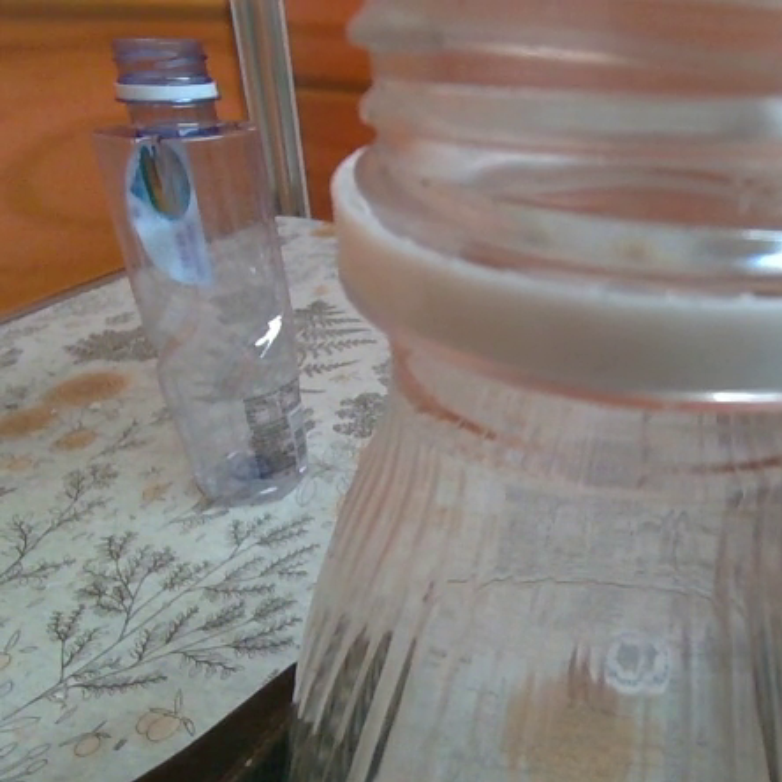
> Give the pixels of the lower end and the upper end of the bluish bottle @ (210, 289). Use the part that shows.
(250, 505) and (165, 39)
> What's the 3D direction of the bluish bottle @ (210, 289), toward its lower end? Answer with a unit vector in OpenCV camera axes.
[0.06, 0.91, 0.40]
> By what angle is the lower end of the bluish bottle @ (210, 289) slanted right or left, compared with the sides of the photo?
Right by 10 degrees.
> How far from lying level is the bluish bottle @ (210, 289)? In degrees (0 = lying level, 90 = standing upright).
85 degrees.
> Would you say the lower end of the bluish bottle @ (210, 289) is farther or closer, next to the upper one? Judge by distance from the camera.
Farther.
